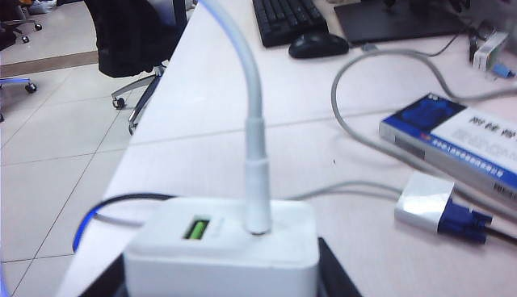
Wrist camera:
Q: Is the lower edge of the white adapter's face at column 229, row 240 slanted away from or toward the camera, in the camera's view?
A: toward
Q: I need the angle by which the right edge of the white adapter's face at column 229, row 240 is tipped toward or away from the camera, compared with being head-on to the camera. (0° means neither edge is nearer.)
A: toward by 3°
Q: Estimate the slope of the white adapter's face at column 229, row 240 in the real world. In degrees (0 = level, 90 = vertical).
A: 17°
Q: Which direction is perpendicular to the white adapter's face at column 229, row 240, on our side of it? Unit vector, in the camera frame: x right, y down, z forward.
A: x=0.00, y=-0.91, z=-0.40
